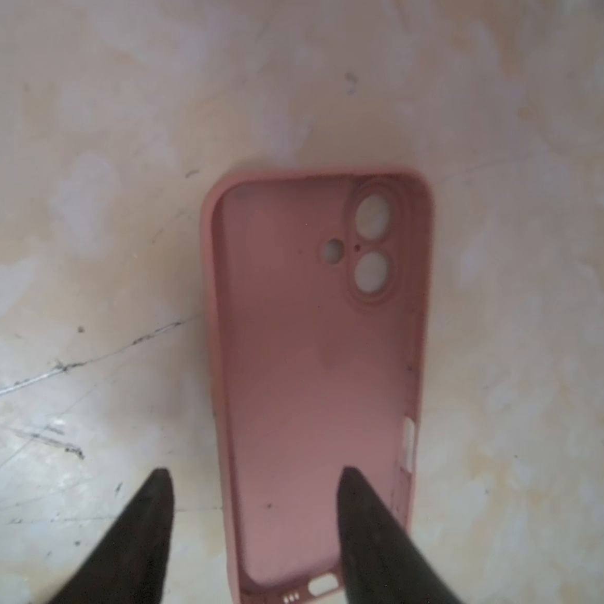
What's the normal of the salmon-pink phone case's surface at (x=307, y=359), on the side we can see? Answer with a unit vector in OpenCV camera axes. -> (0.42, 0.24, -0.88)
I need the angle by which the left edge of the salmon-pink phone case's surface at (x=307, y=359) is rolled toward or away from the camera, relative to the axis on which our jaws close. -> toward by 16°
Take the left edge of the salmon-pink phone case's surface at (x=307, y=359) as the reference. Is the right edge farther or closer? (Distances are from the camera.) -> farther
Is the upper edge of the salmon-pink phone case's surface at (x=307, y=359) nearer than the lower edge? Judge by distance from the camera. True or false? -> true
